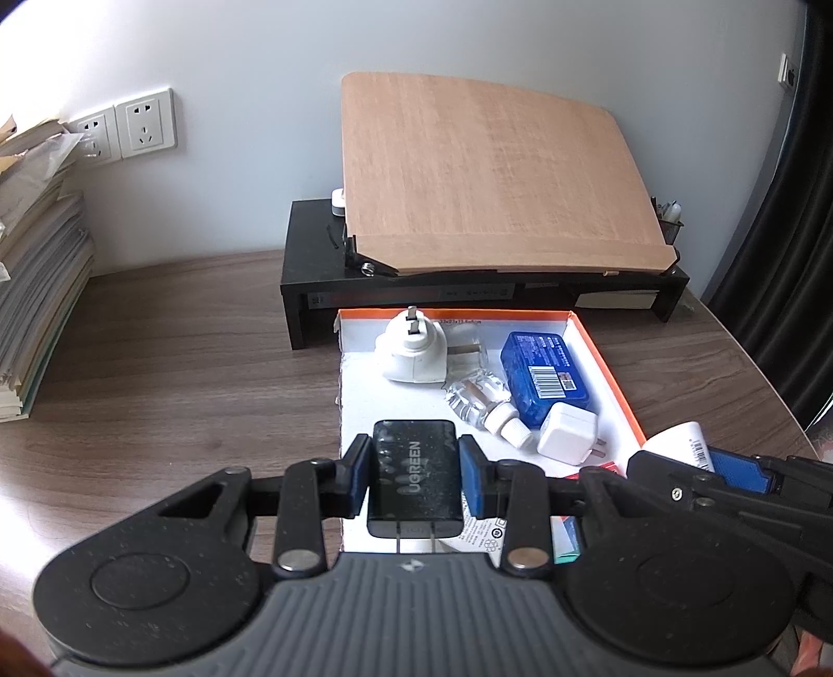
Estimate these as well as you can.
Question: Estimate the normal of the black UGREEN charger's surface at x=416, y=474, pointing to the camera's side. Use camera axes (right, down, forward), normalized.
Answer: x=-0.01, y=-0.69, z=-0.73

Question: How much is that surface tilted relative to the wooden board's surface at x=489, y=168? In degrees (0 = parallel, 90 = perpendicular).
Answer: 32 degrees

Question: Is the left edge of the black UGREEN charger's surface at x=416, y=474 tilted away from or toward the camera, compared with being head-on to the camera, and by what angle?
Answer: 1 degree away from the camera

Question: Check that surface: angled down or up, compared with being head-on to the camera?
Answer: Up

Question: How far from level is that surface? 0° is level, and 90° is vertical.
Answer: 7 degrees

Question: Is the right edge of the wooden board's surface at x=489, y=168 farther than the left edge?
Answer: Yes

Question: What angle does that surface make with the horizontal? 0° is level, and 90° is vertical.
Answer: 35 degrees

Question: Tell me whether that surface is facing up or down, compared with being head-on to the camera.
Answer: Up

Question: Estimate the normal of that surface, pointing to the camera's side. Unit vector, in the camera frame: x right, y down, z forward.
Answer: x=0.19, y=-0.22, z=-0.96

